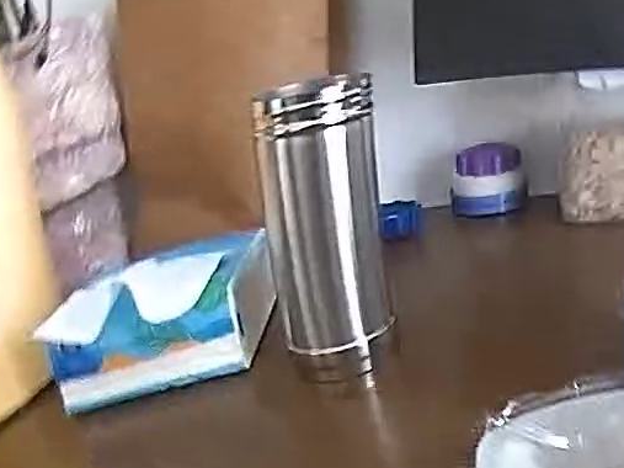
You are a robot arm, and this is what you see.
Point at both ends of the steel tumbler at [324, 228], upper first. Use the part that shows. [312, 78] and [349, 376]
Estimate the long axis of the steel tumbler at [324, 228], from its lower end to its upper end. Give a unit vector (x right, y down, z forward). (-0.18, -0.95, -0.26)
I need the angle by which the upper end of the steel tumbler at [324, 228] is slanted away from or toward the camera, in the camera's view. toward by 15°
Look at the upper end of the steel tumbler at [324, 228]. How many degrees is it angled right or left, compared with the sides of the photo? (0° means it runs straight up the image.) left by 7°
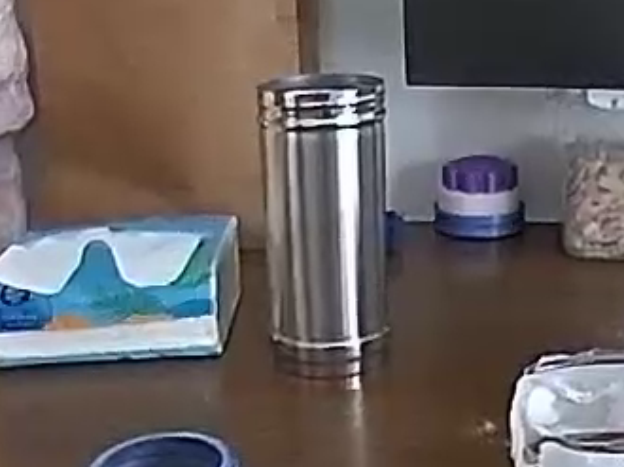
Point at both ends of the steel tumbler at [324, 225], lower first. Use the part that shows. [327, 378] and [323, 74]
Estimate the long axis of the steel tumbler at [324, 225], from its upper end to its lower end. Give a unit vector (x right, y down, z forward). (0.03, 0.96, 0.27)
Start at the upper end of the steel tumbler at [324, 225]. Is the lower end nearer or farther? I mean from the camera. farther
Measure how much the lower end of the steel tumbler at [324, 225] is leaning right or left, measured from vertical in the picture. right by 1°
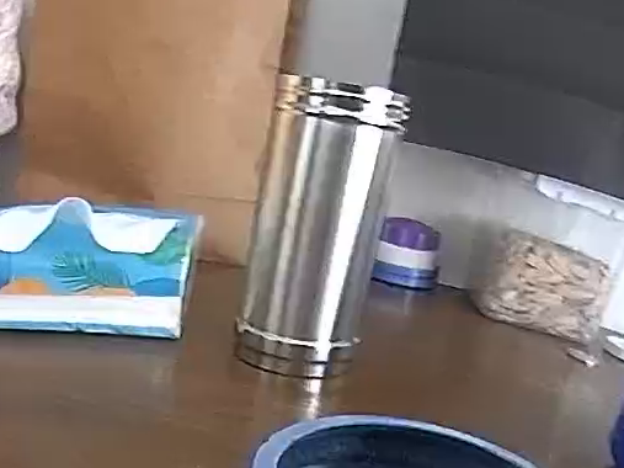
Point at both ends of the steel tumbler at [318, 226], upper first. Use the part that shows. [347, 81] and [291, 375]
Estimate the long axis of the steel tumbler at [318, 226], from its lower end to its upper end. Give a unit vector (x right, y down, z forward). (0.17, -0.97, -0.16)
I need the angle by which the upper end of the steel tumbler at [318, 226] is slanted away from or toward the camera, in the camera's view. toward by 9°
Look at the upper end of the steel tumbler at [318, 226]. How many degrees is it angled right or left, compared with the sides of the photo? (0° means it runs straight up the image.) right by 11°
